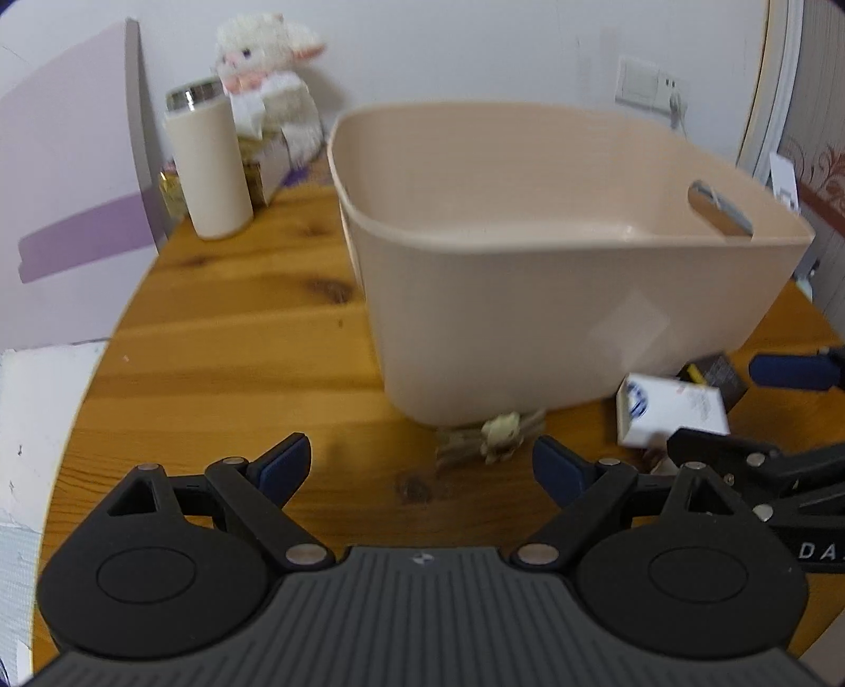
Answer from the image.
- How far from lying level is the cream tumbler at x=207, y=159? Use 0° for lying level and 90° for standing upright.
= 89 degrees
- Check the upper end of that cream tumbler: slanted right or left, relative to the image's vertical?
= left
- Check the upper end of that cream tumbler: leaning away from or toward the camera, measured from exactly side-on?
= toward
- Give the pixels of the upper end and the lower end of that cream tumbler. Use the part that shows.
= x=192, y=82 and x=226, y=236
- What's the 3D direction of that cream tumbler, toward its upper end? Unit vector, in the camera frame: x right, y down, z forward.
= (0.02, -0.69, -0.73)
